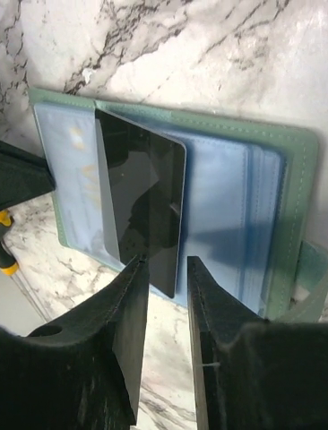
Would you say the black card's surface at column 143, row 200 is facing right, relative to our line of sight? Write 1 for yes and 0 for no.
0
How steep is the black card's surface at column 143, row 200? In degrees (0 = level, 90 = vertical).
3 deg
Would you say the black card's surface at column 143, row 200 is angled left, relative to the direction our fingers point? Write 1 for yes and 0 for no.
1
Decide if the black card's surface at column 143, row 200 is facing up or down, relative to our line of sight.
down
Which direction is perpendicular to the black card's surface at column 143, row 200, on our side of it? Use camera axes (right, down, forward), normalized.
(-0.66, 0.39, -0.64)
